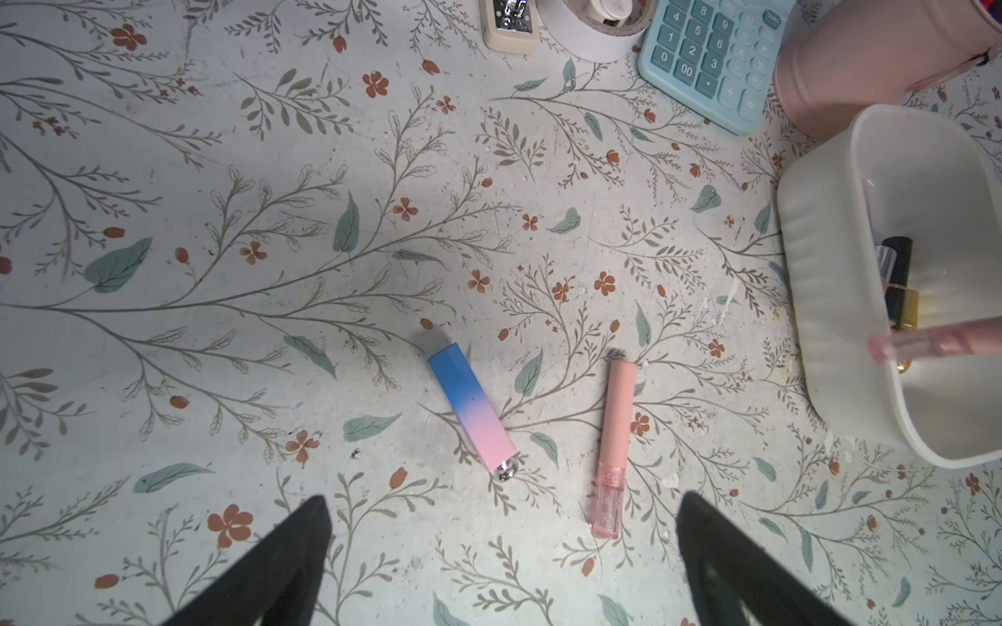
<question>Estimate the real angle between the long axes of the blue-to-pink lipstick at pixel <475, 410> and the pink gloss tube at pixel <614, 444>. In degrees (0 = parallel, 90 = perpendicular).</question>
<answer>40 degrees</answer>
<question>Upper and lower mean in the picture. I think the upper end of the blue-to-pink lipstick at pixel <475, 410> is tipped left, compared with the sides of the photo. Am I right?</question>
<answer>yes</answer>
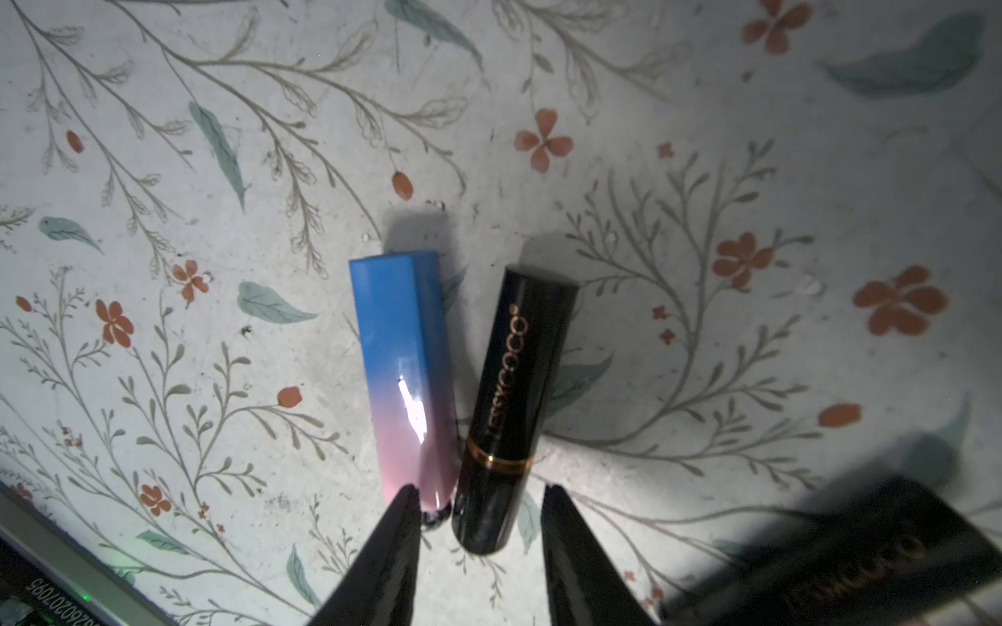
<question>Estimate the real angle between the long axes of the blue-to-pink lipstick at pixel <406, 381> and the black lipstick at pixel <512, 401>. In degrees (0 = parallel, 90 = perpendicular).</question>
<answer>20 degrees</answer>
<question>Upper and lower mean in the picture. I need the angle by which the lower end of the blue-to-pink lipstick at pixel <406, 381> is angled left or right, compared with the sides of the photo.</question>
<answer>right by 9 degrees</answer>
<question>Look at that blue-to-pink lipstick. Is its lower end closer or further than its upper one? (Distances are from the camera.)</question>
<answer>further</answer>
